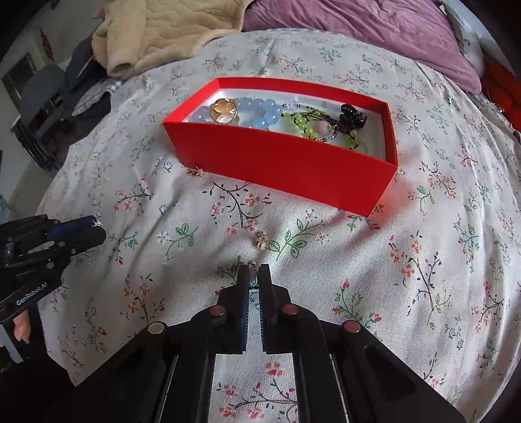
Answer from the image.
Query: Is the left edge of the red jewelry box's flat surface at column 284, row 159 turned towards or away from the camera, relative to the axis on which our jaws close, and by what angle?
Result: away from the camera by 24°
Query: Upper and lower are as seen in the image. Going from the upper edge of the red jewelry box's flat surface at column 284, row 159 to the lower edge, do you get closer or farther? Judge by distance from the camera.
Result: farther
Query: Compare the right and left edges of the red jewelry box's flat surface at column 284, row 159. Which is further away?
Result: the left edge
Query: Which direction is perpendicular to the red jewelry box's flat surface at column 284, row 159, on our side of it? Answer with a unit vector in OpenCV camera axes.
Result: x=-0.40, y=0.78, z=-0.48
